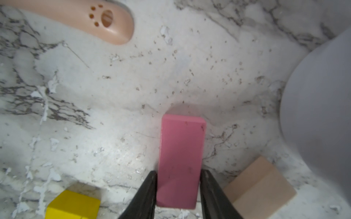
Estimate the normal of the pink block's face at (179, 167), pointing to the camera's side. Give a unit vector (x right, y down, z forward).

(-0.01, 0.18, -0.98)

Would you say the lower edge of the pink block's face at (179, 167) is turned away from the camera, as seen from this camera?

Yes.

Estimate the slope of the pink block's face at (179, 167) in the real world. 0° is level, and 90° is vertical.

1°.

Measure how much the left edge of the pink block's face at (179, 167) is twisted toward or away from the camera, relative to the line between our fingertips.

0°.

